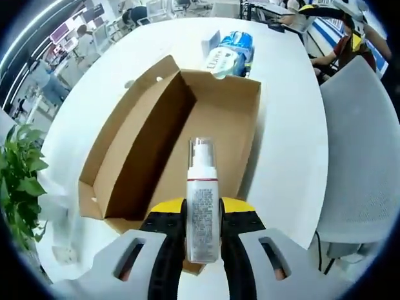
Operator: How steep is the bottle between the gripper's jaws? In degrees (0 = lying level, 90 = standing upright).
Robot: 7 degrees
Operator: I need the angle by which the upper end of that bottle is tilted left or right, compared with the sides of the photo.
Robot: 0 degrees
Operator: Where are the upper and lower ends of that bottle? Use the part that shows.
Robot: (202, 137) and (202, 263)
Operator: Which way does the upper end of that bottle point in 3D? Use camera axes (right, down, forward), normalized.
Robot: [0.00, -0.89, 0.45]
